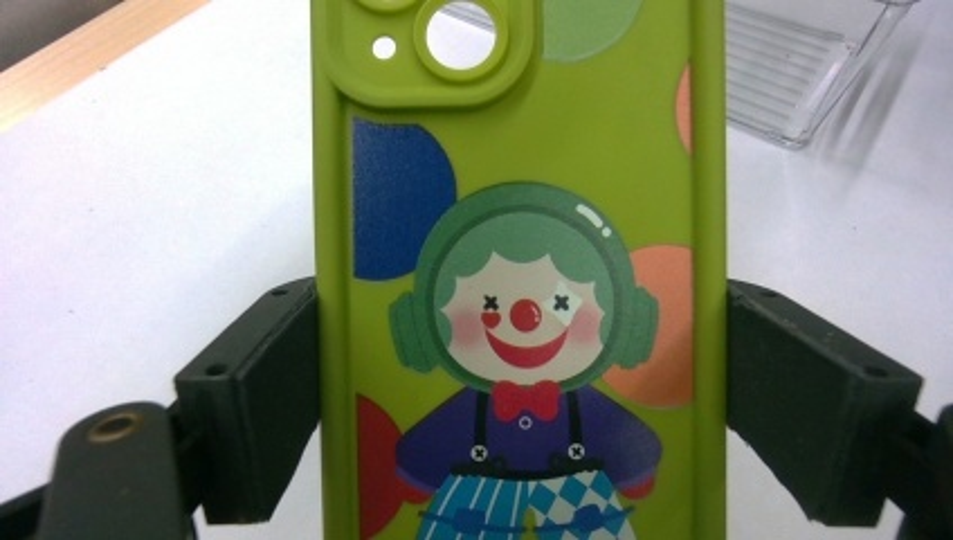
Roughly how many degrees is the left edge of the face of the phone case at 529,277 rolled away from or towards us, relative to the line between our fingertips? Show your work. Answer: Normal (right, down, forward): (0.00, 0.04, -1.00)
Line between the fingertips: (1.00, 0.00, 0.00)
Result: 0°.
